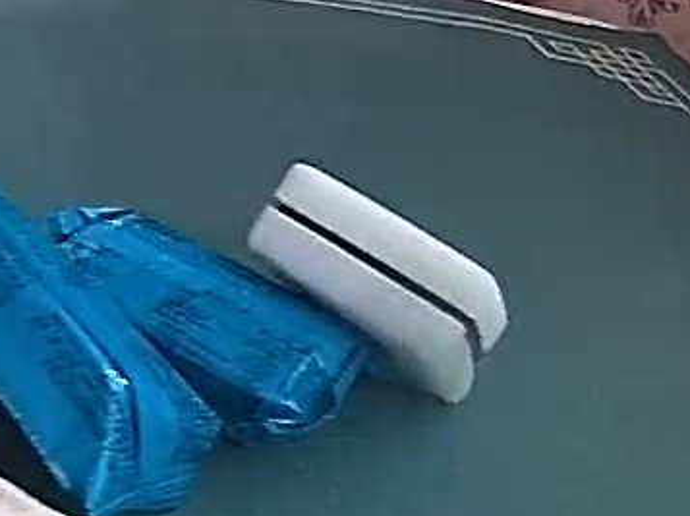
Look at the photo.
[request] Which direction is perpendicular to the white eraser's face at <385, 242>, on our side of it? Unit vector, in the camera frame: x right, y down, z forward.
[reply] x=-0.16, y=-0.32, z=-0.93
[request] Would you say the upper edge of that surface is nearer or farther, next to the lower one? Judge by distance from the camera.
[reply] Farther
